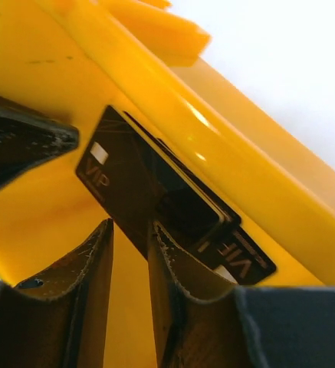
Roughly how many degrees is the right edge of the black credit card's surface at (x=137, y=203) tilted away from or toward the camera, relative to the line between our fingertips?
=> Toward by 27 degrees
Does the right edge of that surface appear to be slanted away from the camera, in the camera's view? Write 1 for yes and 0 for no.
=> 0
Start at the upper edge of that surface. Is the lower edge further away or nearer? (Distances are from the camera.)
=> Further away
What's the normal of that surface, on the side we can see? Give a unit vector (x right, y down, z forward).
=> [-0.37, 0.25, -0.90]
